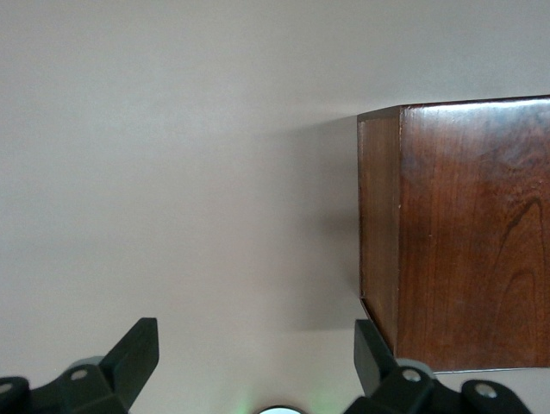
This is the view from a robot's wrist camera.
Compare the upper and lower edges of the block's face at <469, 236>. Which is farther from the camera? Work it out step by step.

Normal (right, down, forward): [-0.02, 0.21, -0.98]
Result: the lower edge

